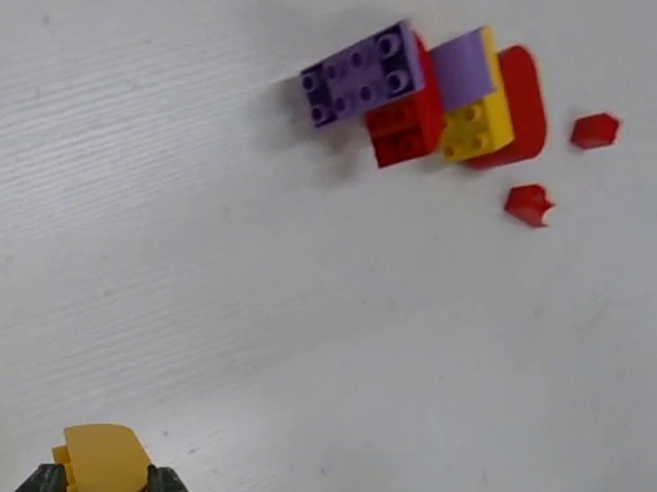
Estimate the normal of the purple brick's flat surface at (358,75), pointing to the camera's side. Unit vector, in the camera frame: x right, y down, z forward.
[-0.60, 0.37, -0.71]
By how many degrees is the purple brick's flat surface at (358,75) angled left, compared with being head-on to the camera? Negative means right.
36
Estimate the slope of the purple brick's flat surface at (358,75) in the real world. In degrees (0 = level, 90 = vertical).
78°
